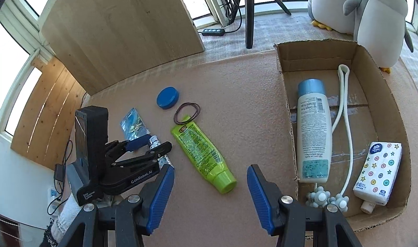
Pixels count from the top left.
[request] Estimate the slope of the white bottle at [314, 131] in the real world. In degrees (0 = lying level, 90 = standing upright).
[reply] 1°
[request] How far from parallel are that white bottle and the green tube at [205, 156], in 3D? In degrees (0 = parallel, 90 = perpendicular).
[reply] 52°
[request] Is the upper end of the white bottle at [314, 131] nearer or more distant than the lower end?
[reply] more distant
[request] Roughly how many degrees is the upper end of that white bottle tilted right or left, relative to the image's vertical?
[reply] left by 1°
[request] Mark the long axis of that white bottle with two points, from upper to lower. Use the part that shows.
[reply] [310, 79] and [312, 183]
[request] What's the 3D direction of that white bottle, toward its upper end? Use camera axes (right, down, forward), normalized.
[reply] [0.25, -0.89, 0.39]
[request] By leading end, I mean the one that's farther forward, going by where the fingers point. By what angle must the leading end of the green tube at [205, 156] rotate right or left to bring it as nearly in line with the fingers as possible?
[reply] turn it right by 32°
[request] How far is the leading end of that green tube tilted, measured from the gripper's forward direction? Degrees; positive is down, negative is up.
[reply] -24
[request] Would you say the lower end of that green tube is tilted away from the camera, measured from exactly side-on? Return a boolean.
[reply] false
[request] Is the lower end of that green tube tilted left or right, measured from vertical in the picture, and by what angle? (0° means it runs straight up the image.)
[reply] right by 36°
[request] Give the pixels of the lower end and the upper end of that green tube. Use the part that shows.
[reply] [230, 190] and [180, 122]
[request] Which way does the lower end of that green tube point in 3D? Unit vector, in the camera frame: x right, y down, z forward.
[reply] [0.49, 0.53, -0.69]
